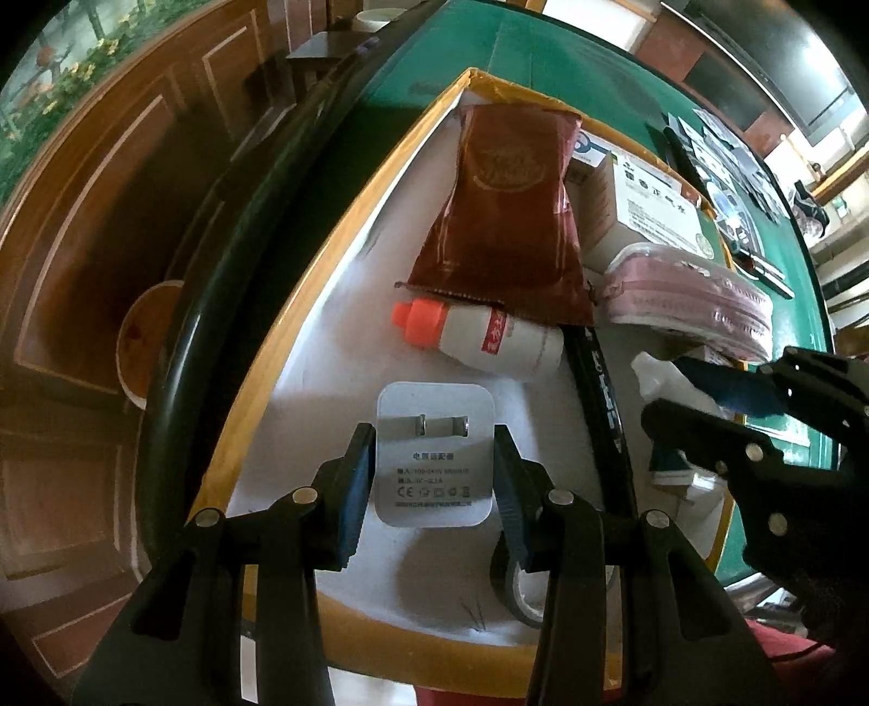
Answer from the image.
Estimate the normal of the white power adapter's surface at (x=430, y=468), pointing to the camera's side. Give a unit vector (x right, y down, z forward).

[0.11, -0.15, -0.98]

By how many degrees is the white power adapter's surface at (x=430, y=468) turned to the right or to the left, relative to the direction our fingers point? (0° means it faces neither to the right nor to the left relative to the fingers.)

Right by 5 degrees.

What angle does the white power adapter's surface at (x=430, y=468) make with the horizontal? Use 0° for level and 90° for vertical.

9 degrees.

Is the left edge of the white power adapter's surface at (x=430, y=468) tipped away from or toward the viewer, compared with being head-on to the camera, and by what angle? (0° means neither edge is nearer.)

Toward by 6 degrees.

